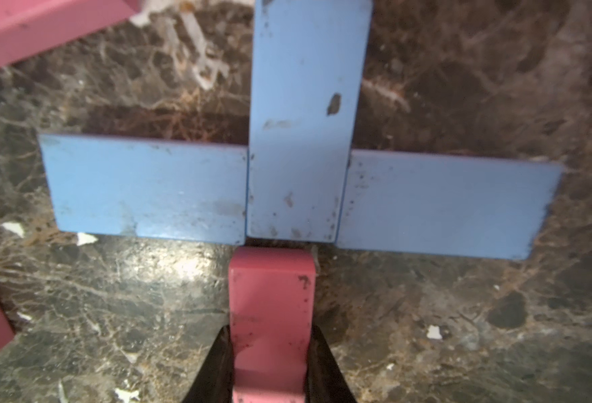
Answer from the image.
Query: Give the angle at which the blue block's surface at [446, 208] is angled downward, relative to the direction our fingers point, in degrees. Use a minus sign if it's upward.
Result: -9
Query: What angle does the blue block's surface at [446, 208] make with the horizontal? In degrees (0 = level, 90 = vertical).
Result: 1°.
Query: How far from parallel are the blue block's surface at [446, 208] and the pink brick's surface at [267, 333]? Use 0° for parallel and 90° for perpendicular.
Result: 3°.
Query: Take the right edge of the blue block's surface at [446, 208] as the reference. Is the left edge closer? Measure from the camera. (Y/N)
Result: Y
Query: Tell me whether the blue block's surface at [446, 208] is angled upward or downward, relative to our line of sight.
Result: Downward.
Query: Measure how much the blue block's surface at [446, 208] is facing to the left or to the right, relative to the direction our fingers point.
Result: To the left by 1°.
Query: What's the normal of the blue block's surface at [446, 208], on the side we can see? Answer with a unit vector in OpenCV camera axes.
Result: x=0.10, y=0.28, z=-0.96
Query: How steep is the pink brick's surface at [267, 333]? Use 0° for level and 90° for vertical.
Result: 2°.
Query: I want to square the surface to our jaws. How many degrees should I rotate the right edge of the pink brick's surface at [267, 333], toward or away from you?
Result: Turn it away from me by 2°.
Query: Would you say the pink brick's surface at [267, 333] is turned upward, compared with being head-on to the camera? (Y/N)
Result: N
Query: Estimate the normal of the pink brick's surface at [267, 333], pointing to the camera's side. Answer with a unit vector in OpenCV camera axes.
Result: x=0.09, y=0.23, z=-0.97
